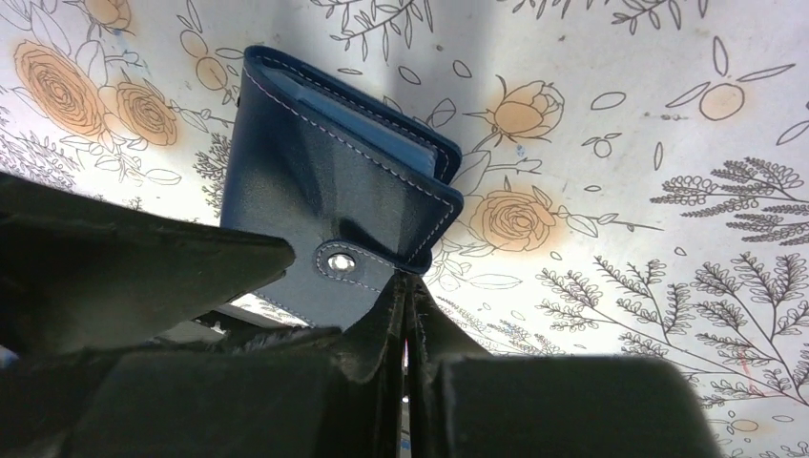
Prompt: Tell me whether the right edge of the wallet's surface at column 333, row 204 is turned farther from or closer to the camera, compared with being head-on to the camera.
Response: Closer.

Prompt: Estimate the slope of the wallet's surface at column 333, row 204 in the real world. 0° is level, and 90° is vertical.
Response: 3°.

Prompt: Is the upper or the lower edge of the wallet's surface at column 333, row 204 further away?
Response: Lower.

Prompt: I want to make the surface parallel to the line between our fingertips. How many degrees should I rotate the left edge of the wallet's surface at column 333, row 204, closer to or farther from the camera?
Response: Turn it closer to the camera by 16°.

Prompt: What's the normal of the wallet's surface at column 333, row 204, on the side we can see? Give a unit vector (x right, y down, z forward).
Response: (-0.28, 0.59, -0.76)

